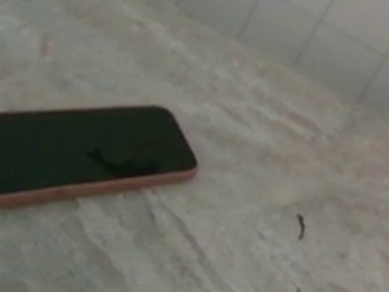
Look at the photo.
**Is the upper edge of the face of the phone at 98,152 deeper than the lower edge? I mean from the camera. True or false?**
true

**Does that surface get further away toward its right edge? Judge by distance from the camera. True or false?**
true

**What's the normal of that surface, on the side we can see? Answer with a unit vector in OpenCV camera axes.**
[0.29, -0.67, -0.68]

